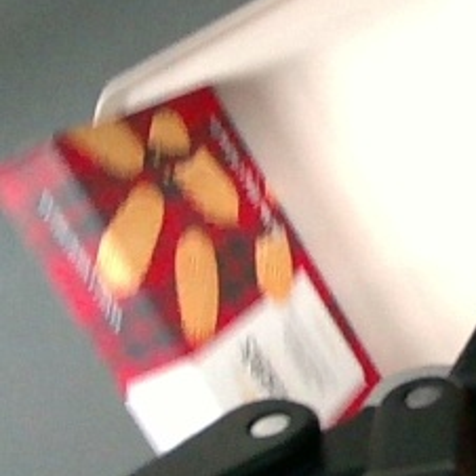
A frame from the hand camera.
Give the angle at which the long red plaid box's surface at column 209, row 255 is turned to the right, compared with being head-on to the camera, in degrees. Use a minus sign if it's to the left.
43

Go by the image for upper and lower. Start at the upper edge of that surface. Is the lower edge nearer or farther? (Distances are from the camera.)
nearer

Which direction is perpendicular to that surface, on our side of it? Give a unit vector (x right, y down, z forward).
[0.66, -0.31, -0.68]

